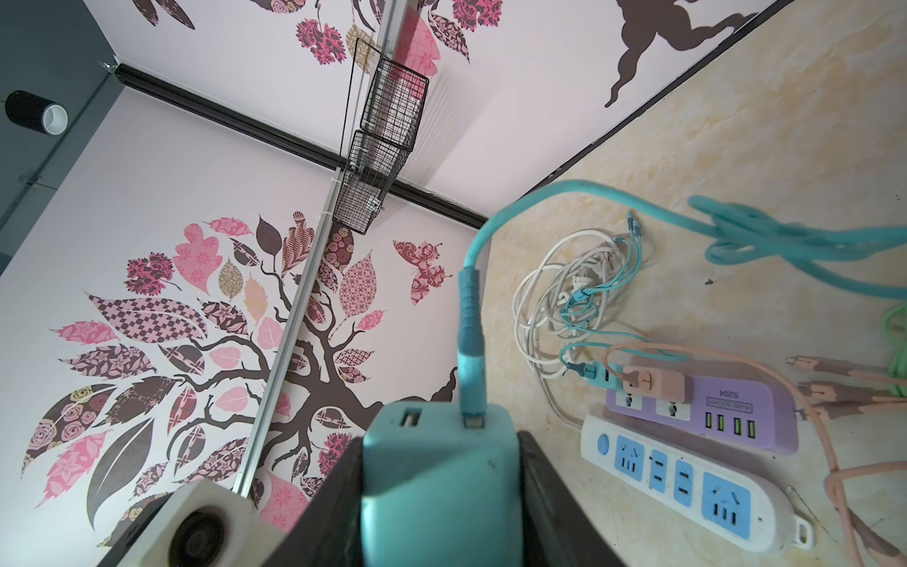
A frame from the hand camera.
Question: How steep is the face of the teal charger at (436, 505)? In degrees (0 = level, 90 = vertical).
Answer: 69 degrees

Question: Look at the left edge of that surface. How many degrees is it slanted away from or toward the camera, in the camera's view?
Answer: away by 4 degrees

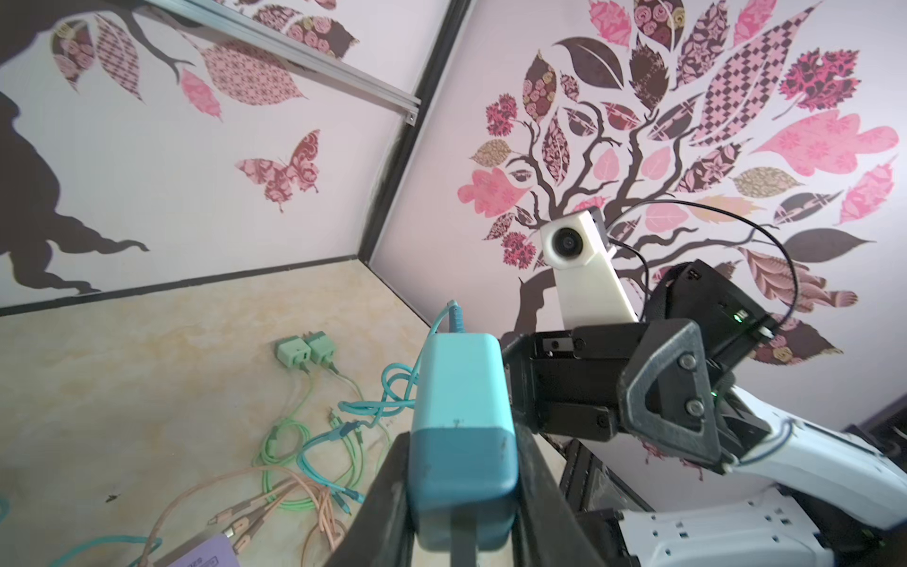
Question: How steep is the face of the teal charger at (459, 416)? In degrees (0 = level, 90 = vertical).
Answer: 26 degrees

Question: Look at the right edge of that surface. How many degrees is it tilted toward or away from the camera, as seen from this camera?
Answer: away by 2 degrees

